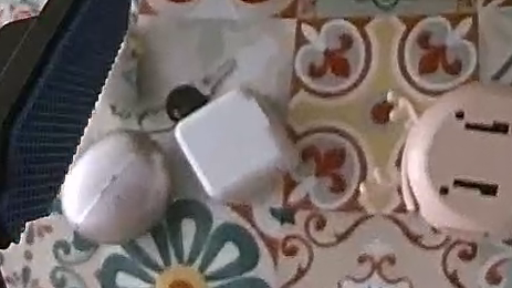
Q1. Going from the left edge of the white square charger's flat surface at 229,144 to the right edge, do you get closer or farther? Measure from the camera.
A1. Closer.

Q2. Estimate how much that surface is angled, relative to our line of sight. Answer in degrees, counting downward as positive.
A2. -8

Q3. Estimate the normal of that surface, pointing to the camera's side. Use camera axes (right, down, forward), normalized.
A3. x=-0.33, y=-0.12, z=-0.94

